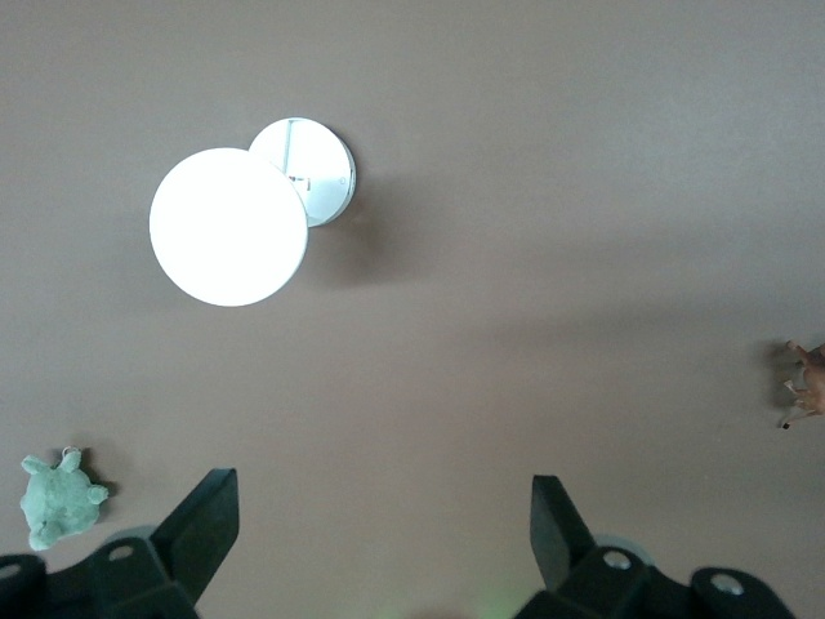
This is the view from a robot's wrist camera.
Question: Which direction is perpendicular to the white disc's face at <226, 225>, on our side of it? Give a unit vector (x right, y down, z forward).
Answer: (0.06, 0.13, -0.99)

